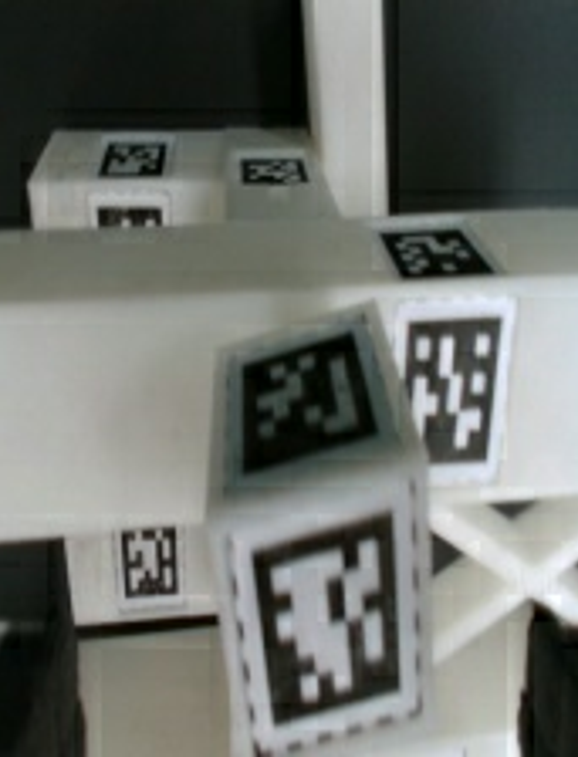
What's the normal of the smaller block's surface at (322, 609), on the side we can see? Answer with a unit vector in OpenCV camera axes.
[0.10, 0.45, -0.89]
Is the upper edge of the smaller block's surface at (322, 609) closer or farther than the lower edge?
closer
